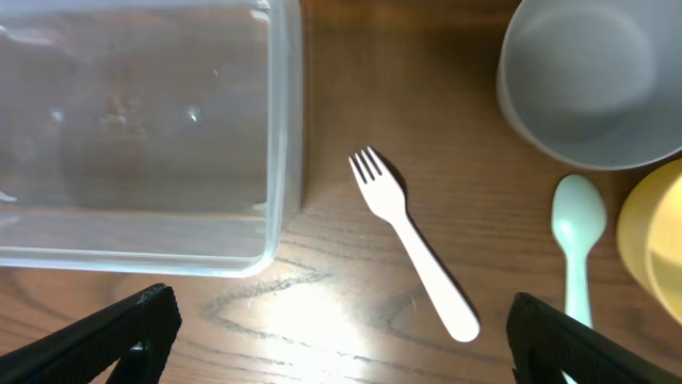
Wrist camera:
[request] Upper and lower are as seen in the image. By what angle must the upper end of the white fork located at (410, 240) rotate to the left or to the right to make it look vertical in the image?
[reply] Turn it 31 deg right.
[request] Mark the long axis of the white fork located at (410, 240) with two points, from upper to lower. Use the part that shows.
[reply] (357, 152) and (470, 340)
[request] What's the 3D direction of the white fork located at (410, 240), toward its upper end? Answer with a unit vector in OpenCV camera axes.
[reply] (-0.52, -0.85, -0.04)
